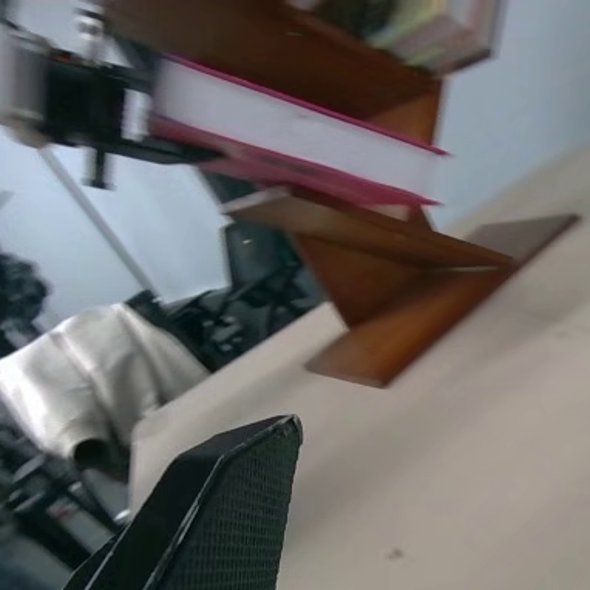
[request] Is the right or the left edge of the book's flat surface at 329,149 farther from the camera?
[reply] The right edge.
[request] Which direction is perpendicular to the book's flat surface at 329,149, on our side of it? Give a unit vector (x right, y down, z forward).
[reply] x=0.25, y=0.15, z=-0.96
